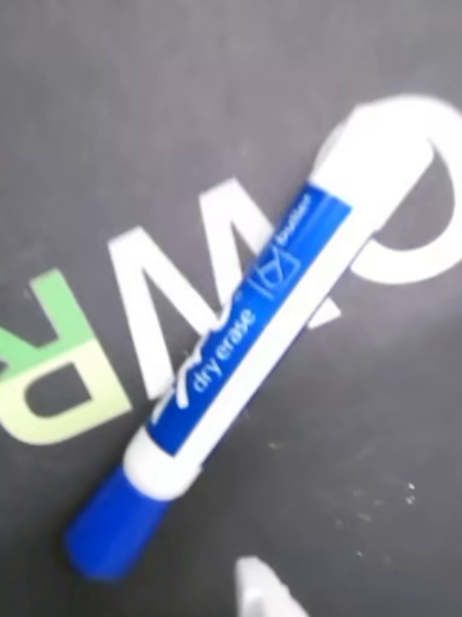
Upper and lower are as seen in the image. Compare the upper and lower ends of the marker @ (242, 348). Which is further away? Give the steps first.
Ends: upper (409, 118); lower (79, 571)
Axis, lower to upper (right, down, forward): [0.57, -0.81, -0.14]
Result: The lower end.
